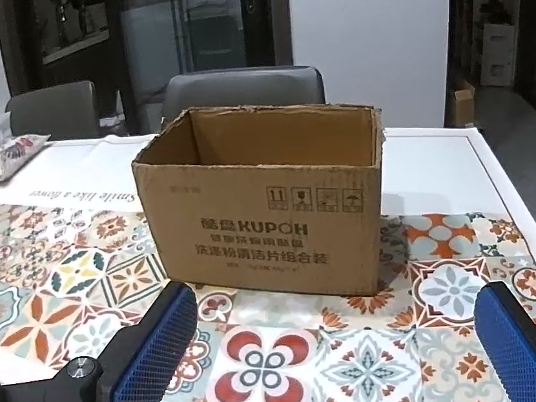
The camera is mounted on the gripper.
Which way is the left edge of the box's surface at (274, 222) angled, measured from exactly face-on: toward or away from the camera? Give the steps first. Normal (right, down, forward): (-0.24, 0.56, -0.79)
Result: Away
